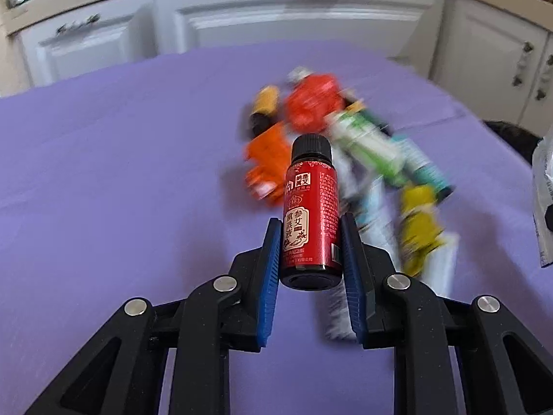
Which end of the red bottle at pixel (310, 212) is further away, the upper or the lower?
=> upper
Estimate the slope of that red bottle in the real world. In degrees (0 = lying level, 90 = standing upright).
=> 7°
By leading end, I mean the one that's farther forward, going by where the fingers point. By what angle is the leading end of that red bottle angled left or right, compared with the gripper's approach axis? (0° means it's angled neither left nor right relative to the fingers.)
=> 0°
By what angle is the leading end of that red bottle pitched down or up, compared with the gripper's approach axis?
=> up by 31°
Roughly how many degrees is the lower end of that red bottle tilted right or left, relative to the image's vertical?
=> 0°
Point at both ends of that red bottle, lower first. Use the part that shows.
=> (311, 290) and (310, 134)
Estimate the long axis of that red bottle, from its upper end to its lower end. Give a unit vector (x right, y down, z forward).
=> x=-0.07, y=0.83, z=-0.55
